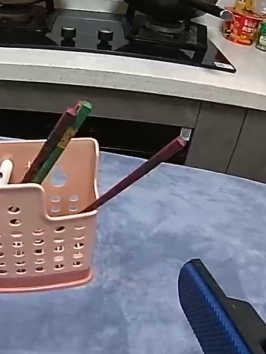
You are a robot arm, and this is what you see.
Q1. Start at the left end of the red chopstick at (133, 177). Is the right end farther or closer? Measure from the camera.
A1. closer

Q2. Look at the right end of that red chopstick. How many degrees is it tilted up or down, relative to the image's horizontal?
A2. up by 36°

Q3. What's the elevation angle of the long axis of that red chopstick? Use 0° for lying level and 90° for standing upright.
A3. 56°

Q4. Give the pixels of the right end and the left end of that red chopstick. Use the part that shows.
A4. (184, 139) and (81, 214)

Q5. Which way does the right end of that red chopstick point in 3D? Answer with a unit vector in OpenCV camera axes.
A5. x=0.62, y=-0.45, z=-0.64

